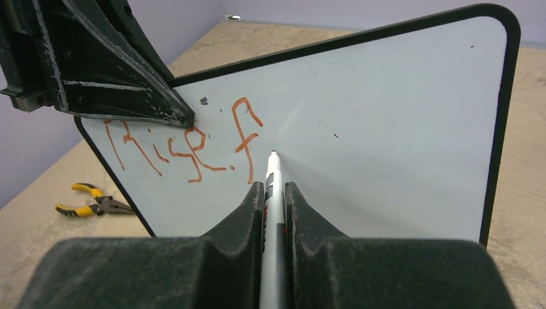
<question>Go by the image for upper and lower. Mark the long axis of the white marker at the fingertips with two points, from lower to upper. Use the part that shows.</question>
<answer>(272, 308) and (274, 150)</answer>
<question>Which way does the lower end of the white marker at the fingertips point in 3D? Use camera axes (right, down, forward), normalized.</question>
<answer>x=-0.01, y=0.35, z=-0.94</answer>
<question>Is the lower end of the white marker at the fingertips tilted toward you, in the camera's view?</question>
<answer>Yes.</answer>
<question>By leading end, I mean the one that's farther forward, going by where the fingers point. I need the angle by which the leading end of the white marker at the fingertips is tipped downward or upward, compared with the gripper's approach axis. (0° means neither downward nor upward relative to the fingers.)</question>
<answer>Downward by 25 degrees.</answer>
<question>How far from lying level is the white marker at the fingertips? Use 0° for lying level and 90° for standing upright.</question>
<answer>29 degrees.</answer>
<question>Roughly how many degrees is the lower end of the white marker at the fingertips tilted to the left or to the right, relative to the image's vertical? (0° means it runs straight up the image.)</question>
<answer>To the left by 1 degree.</answer>
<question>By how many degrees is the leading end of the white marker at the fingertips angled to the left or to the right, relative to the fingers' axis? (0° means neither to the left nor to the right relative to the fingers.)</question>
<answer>0 degrees.</answer>
